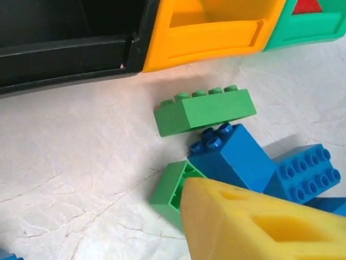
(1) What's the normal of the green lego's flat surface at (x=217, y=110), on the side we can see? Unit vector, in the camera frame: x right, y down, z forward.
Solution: x=0.62, y=-0.20, z=-0.76
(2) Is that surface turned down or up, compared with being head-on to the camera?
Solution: Up
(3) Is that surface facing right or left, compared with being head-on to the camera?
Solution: Right
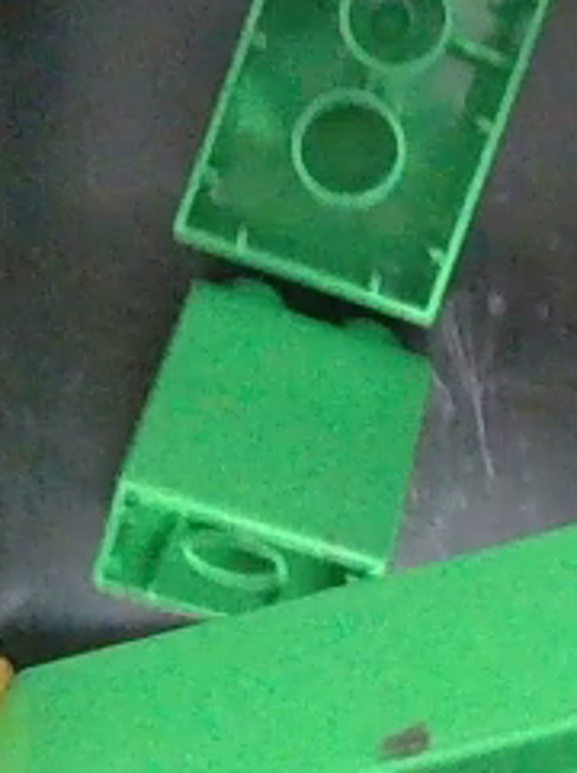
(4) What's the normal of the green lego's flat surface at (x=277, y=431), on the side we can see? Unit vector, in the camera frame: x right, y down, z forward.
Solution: x=0.24, y=-0.54, z=-0.81
